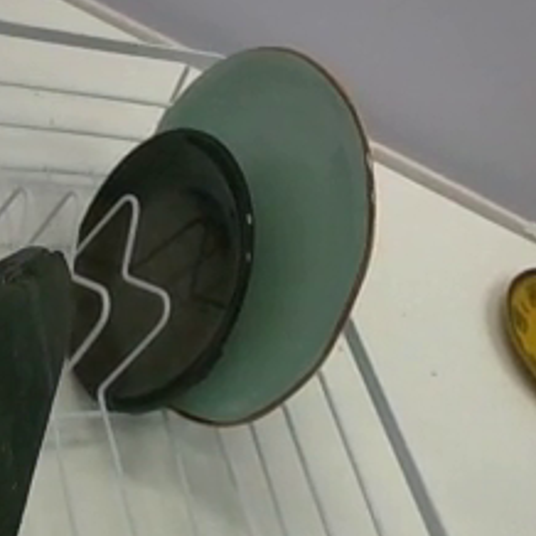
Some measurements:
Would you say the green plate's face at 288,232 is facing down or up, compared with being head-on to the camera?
Up
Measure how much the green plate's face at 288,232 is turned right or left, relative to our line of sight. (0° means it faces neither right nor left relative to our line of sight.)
Left by 46 deg
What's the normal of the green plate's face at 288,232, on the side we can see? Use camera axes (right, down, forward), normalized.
x=-0.72, y=-0.12, z=-0.68
